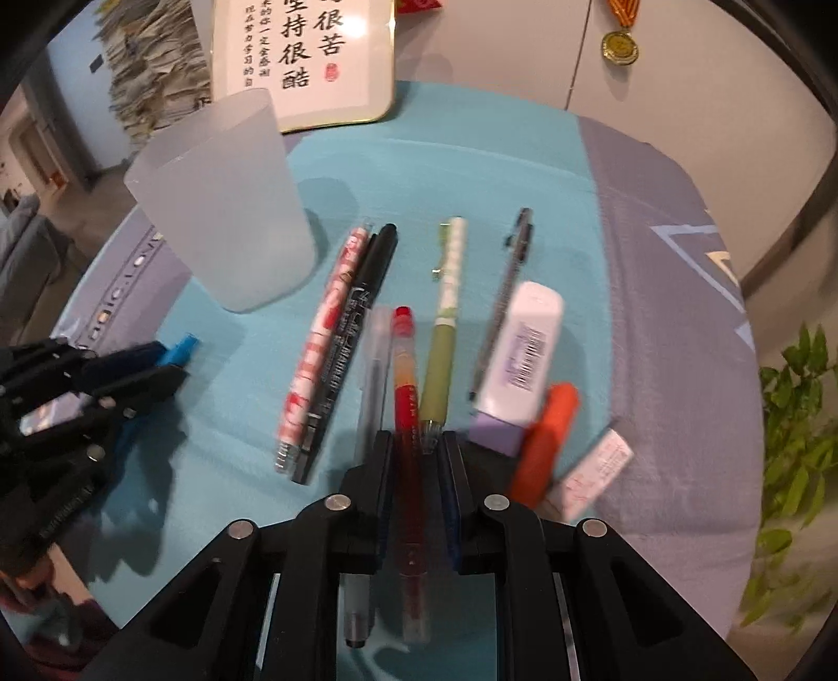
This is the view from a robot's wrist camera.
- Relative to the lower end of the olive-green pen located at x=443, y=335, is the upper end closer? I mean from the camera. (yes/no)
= no
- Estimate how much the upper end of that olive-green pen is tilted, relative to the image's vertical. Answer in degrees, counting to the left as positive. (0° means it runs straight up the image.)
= -7
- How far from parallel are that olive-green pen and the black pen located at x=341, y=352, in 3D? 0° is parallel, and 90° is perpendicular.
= 6 degrees
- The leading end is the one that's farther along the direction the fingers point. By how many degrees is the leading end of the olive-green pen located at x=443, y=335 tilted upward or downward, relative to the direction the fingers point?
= 50 degrees up
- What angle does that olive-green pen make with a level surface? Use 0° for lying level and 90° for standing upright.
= 1 degree
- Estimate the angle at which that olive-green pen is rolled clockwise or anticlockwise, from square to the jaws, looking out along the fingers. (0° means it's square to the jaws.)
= 11 degrees clockwise
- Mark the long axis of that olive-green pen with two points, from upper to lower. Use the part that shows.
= x=457, y=216 and x=427, y=453
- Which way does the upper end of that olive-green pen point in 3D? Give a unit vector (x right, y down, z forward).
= x=0.15, y=-0.87, z=0.47
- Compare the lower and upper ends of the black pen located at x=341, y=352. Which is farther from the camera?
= upper
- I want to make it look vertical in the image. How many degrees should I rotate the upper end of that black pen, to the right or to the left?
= turn it 19 degrees left
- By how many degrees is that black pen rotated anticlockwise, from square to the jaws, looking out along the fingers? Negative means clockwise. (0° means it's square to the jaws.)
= -17
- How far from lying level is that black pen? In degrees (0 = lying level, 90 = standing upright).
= 2 degrees
